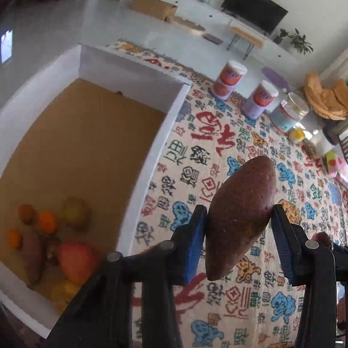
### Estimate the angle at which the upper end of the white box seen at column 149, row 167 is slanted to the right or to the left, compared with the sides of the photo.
21° to the right.

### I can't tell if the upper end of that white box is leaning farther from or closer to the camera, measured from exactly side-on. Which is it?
Farther from the camera.

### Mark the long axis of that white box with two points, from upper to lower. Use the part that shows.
column 188, row 84 and column 122, row 254

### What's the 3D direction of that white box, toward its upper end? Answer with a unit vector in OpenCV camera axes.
[0.25, -0.82, 0.51]

